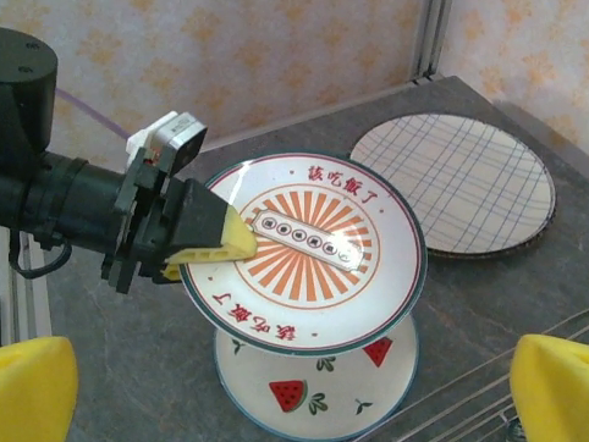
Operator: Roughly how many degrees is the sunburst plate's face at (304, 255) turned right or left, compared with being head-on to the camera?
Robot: Right by 6°.
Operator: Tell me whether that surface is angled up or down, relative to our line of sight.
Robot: Up.
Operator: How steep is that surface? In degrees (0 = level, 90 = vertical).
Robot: 7°.
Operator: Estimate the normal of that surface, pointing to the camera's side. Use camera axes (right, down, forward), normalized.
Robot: [0.07, -0.58, -0.81]
